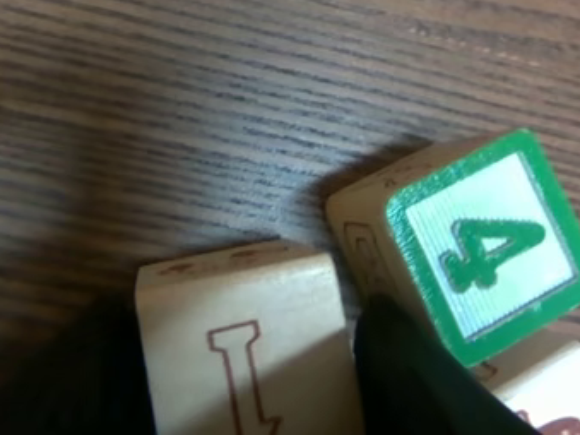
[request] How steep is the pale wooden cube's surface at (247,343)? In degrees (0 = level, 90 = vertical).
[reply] 4 degrees
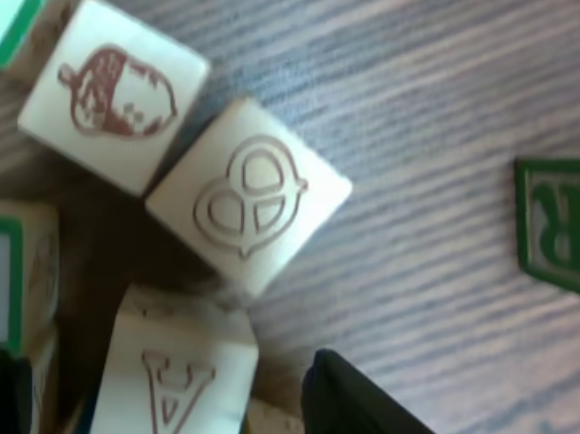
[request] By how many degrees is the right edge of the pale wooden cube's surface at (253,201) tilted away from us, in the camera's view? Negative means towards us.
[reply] 6
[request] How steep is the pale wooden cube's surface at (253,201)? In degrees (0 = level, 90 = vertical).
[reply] 1 degree
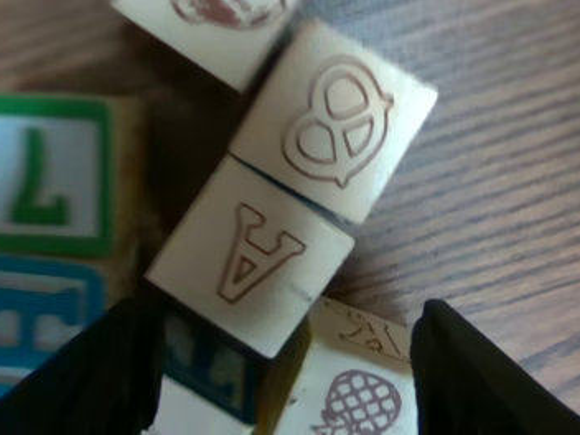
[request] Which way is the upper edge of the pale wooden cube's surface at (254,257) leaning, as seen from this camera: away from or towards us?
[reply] towards us
